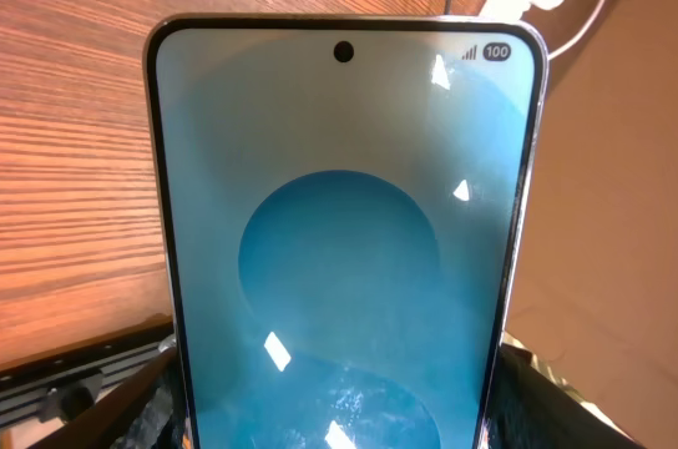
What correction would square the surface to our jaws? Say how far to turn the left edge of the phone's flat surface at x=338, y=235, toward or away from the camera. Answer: 0 degrees
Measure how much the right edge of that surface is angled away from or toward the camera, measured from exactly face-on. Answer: 0 degrees
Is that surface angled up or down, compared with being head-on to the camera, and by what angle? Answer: Down by 17 degrees
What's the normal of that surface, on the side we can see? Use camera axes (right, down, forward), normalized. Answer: [0.00, 0.27, -0.96]
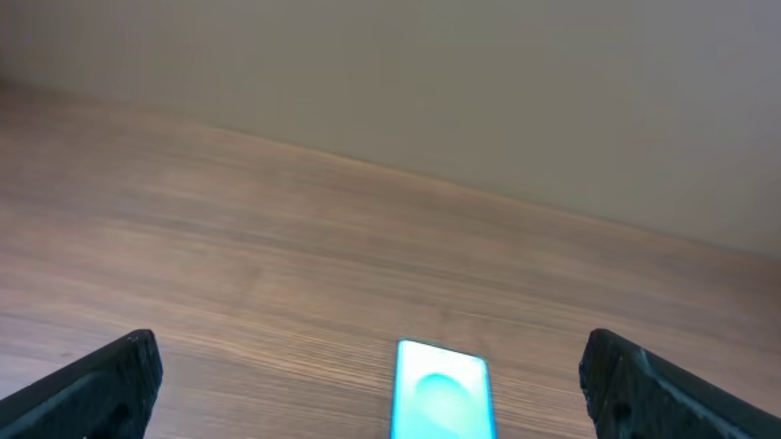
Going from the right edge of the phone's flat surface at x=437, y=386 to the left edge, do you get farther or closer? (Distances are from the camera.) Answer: Closer
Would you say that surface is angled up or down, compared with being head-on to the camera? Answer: Up
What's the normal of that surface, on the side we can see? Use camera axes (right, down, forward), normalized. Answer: [0.21, -0.84, -0.50]
